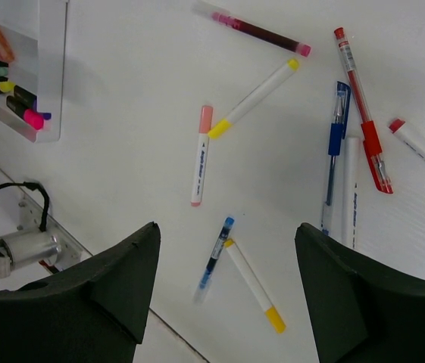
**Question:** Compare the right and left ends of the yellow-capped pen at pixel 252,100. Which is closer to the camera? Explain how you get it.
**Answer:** Ends: right 297,61; left 209,136
Axis, left to right (right, down, forward): [0.65, -0.49, -0.58]
Result: right

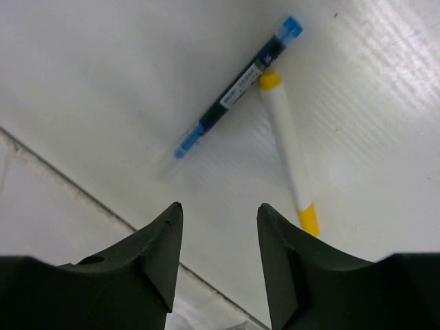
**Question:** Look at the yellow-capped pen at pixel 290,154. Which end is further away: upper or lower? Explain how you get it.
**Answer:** Ends: upper 267,72; lower 313,236
Axis, lower to upper (right, down, forward): [-0.35, -0.85, -0.40]
Result: lower

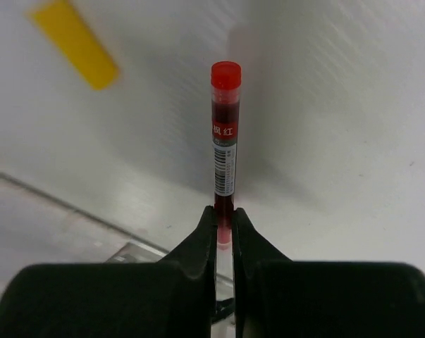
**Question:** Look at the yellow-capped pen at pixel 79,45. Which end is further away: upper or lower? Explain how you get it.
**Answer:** Ends: upper 38,0; lower 112,81
Axis, lower to upper (right, down, forward): [-0.48, -0.59, -0.65]
Result: lower

